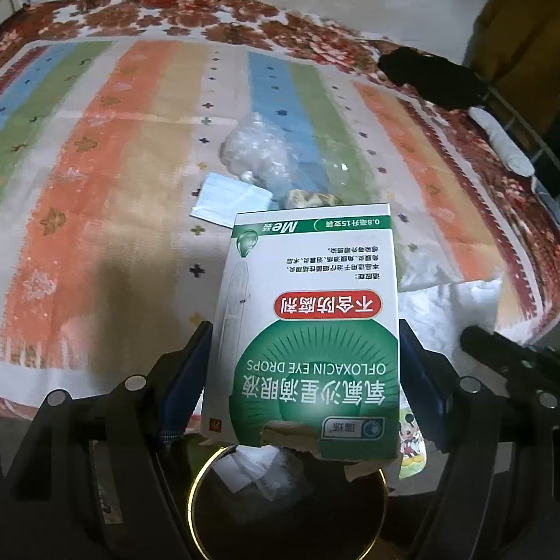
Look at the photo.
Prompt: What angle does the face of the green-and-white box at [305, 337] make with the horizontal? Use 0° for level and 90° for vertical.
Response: 33 deg

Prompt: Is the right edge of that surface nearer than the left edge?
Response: Yes

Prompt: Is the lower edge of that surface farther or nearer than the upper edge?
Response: Nearer

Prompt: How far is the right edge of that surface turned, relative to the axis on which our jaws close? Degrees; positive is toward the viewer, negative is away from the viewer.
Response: 14

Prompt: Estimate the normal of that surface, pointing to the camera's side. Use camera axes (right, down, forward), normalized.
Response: (-0.29, -0.42, -0.86)

